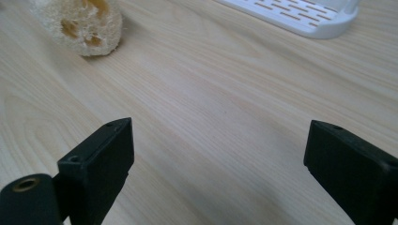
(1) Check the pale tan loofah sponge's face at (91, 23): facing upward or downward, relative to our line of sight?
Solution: Down.
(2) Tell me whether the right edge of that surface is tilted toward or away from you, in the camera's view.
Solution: Away.
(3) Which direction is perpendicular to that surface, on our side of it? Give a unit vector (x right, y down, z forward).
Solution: x=0.60, y=0.50, z=-0.62
